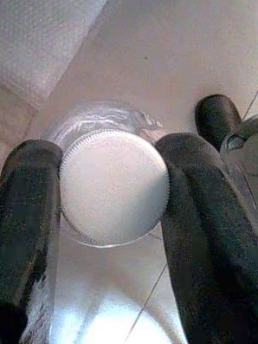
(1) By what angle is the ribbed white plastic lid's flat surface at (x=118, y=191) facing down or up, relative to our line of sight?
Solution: down by 26°
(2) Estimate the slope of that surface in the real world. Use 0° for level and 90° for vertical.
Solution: 17°
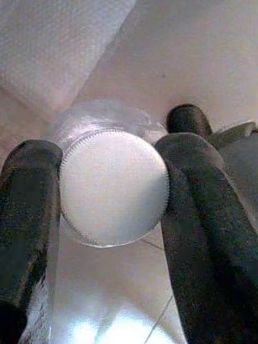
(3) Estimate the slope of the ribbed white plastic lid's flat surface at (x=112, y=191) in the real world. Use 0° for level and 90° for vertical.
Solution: 10°
